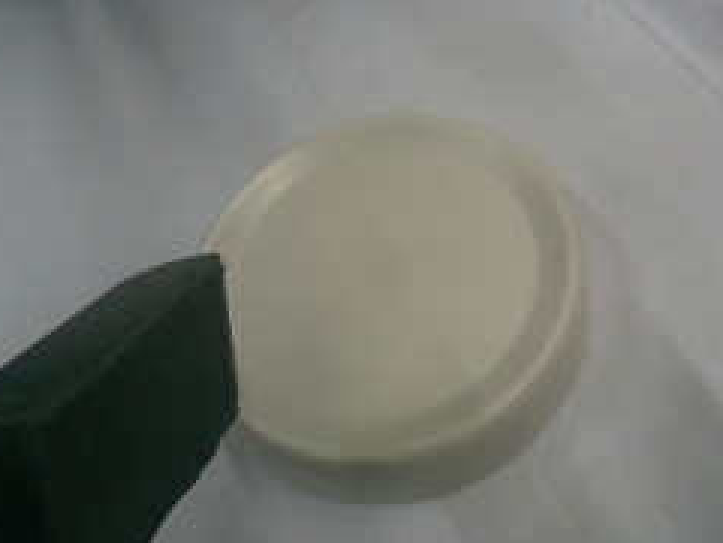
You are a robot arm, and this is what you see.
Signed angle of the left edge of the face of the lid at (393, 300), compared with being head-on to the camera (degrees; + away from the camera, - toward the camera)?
14
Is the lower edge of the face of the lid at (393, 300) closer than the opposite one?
yes
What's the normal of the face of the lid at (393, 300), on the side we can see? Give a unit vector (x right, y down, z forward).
[-0.26, -0.47, -0.84]
